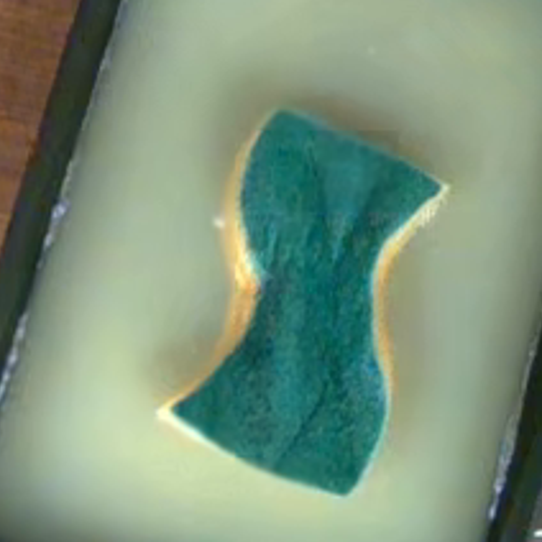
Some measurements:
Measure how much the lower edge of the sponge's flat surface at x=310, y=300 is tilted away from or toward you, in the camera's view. away by 6 degrees
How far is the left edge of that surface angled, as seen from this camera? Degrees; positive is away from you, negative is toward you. 2
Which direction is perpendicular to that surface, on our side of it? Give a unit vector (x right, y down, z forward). [-0.07, 0.07, -0.99]
